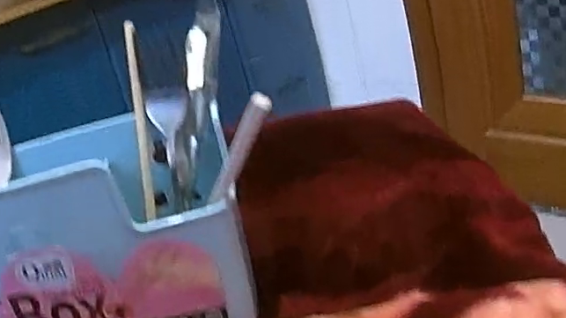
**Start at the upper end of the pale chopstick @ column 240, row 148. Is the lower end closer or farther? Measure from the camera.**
farther

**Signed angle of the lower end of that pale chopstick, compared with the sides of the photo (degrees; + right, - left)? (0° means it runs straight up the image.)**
-23

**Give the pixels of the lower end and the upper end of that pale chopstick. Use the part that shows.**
column 216, row 203 and column 263, row 93

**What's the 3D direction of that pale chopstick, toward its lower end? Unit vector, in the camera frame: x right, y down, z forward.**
x=-0.36, y=0.67, z=0.65

